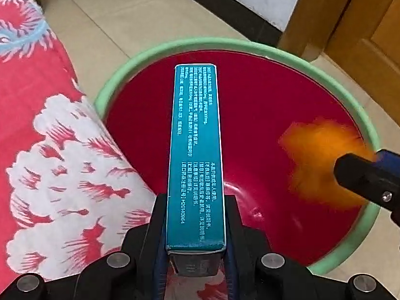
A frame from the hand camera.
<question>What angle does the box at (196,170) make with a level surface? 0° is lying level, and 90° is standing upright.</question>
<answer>1 degree</answer>
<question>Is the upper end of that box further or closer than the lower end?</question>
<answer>further</answer>
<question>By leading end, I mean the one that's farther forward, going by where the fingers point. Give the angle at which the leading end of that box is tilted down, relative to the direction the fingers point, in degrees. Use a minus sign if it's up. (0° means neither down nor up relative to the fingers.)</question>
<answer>-37</answer>
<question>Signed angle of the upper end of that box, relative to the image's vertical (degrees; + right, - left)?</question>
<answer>0</answer>
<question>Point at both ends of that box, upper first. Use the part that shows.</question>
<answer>(196,63) and (195,277)</answer>
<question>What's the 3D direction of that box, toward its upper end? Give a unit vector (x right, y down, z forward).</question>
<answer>(0.00, -0.84, 0.54)</answer>
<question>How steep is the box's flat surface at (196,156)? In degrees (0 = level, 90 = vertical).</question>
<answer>11 degrees</answer>
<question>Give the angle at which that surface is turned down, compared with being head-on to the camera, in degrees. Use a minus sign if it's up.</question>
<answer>-31</answer>
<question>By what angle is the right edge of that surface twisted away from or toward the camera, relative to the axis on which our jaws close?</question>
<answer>2 degrees toward the camera</answer>
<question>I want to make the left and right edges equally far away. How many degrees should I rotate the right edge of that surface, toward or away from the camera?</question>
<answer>turn it 2 degrees away from the camera</answer>
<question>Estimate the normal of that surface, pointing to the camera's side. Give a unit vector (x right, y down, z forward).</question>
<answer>(-0.02, -0.54, -0.84)</answer>
